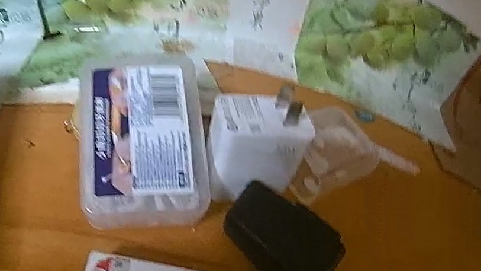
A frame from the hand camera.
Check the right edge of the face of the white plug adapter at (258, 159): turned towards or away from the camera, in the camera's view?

Away

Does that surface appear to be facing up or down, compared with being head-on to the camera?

Down

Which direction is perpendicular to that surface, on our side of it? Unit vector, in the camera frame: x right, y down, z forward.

[0.23, 0.70, -0.68]

